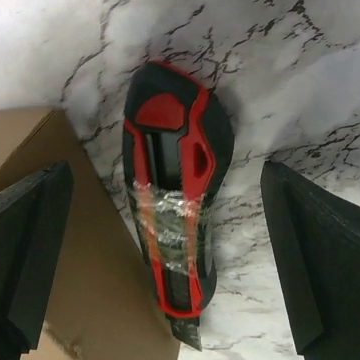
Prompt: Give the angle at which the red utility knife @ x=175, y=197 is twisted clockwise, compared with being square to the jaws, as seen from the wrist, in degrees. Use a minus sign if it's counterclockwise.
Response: 0

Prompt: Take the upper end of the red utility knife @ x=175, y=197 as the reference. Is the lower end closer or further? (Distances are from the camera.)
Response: further

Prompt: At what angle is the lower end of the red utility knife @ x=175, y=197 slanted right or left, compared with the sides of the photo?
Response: 2 deg right

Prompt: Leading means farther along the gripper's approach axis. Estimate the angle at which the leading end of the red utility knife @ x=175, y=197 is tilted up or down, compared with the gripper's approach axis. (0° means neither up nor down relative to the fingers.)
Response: 75 deg up

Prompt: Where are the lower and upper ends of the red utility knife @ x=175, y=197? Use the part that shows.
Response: x=181, y=349 and x=170, y=61

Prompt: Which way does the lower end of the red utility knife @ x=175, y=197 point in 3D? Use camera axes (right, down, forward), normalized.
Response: (0.02, 0.73, 0.69)

